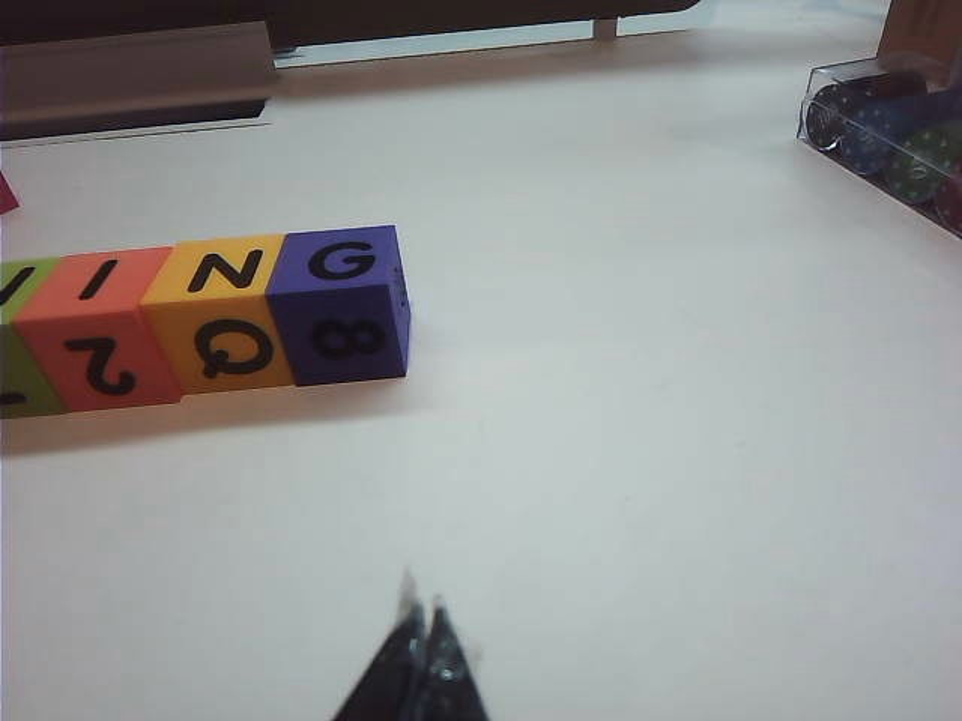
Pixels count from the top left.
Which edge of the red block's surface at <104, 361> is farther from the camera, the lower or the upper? the lower edge
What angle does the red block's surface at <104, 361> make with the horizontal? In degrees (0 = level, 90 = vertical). 89 degrees
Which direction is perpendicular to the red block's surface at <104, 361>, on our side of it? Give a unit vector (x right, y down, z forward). x=0.09, y=0.62, z=-0.78
